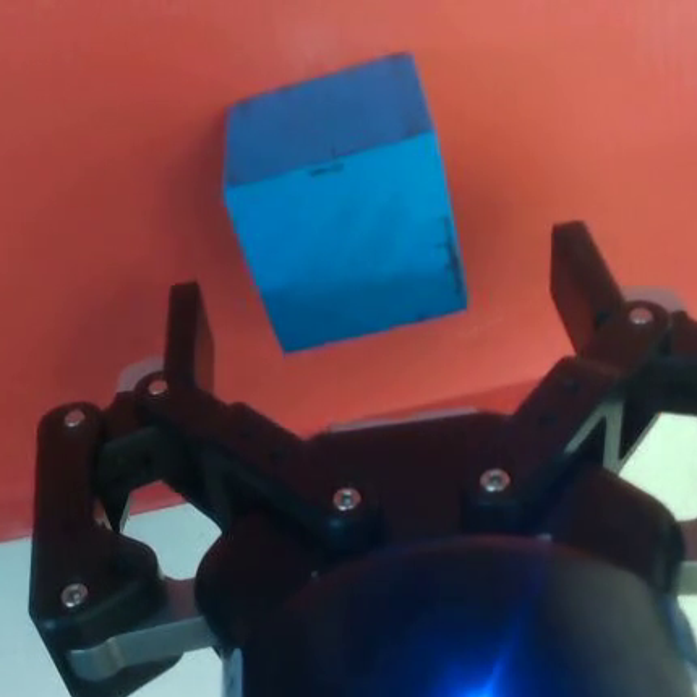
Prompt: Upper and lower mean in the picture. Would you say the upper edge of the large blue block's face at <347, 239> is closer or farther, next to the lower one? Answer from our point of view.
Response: closer

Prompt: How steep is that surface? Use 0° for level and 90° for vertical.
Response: 3°

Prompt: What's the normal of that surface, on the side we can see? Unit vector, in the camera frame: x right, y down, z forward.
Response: [0.01, 0.59, -0.81]

